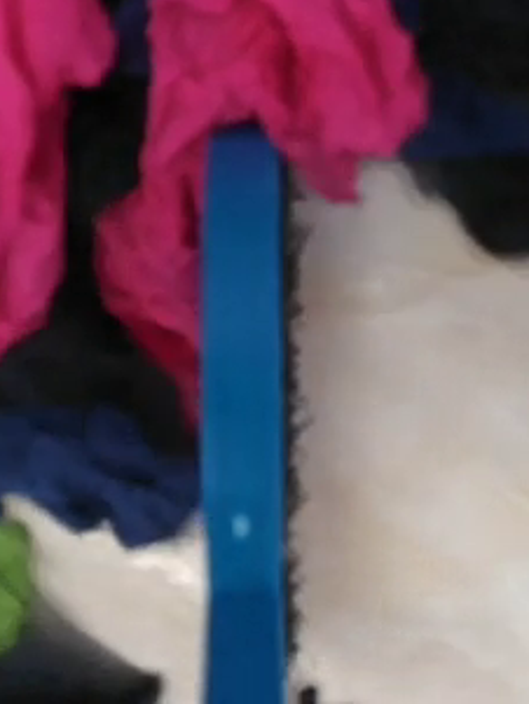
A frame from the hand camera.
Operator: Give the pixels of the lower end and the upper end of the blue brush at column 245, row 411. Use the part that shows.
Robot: column 247, row 703 and column 242, row 127
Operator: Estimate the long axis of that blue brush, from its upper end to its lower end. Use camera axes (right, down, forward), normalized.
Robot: (0.01, 0.95, 0.31)
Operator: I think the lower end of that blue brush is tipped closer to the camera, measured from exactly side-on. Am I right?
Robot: No
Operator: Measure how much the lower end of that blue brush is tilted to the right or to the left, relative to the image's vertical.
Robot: To the right by 1 degree
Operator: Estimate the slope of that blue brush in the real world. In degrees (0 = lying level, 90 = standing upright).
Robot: 1 degree
